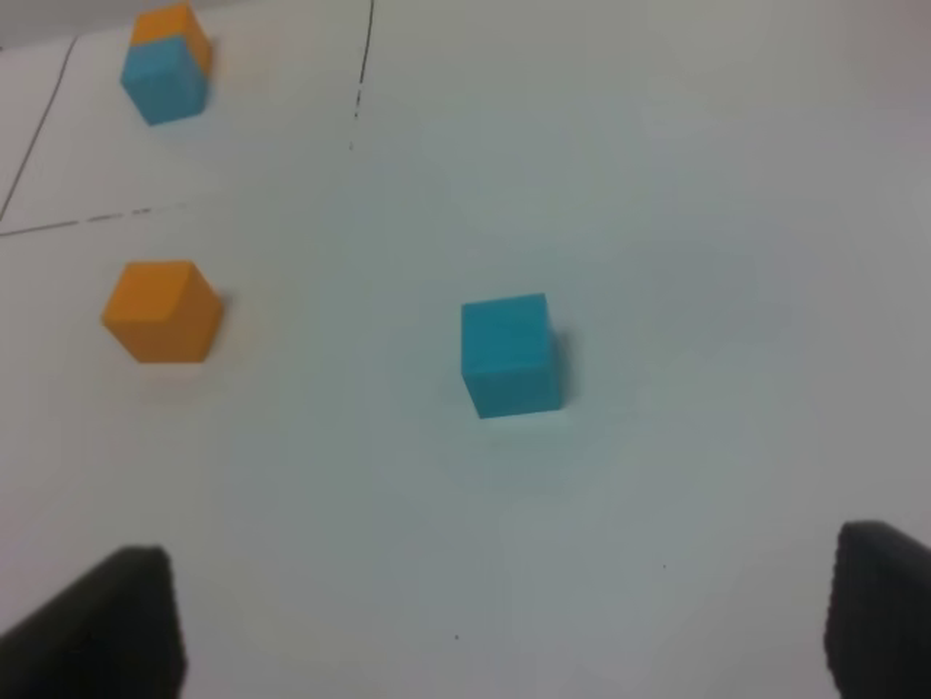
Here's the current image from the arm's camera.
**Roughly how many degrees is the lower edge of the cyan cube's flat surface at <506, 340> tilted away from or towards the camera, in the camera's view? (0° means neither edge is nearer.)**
36 deg towards the camera.

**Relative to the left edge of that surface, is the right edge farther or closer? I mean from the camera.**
Closer.

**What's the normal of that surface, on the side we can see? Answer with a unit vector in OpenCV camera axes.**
x=-0.21, y=-0.58, z=-0.79

